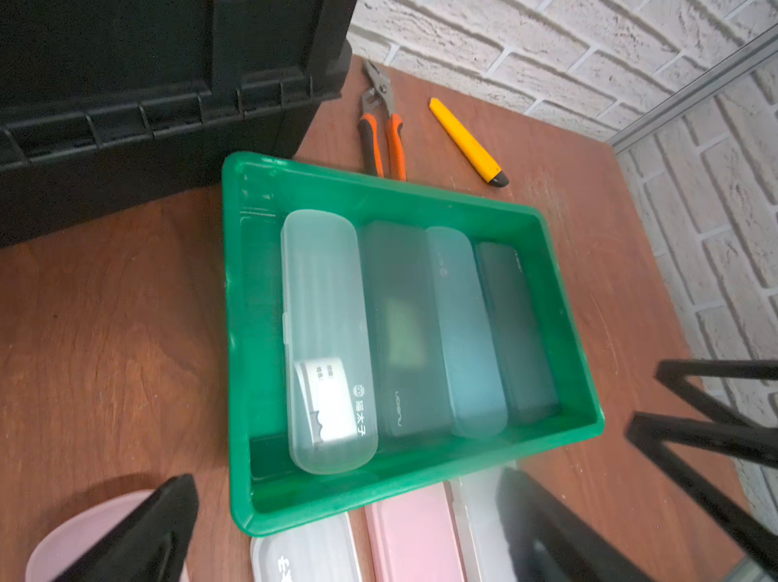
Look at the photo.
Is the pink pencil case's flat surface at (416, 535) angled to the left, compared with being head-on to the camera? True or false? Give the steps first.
Normal (right, down, forward): [0.49, -0.30, -0.82]
Result: false
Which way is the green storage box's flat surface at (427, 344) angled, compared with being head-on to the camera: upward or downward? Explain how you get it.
Normal (right, down, forward): [0.48, -0.32, -0.82]
Result: up
